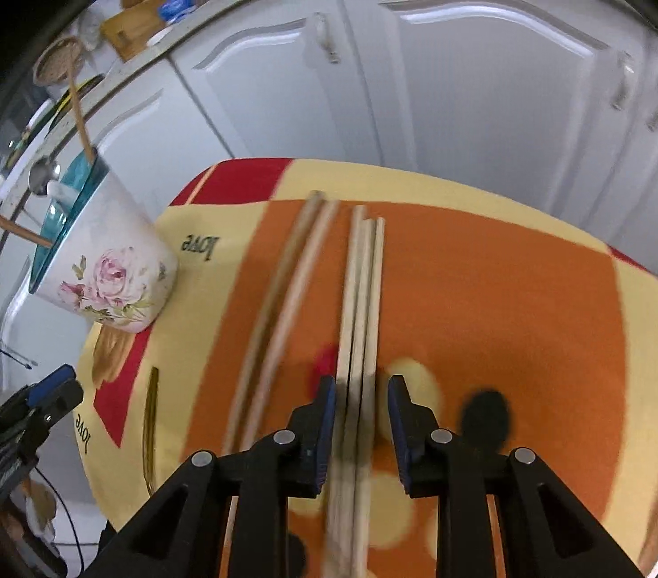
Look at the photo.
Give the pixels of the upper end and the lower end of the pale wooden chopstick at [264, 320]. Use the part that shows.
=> [318, 190] and [225, 455]
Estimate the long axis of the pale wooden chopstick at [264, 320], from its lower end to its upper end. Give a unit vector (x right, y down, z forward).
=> (0.28, -0.88, 0.38)
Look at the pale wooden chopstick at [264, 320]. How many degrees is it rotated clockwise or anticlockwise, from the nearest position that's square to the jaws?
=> 17° clockwise
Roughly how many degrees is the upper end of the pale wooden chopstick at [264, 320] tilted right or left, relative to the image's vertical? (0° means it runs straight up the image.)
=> 19° right
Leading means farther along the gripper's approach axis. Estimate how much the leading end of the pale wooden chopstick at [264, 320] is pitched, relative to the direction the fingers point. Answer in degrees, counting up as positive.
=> 56
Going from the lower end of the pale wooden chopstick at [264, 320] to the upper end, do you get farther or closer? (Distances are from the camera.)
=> Farther
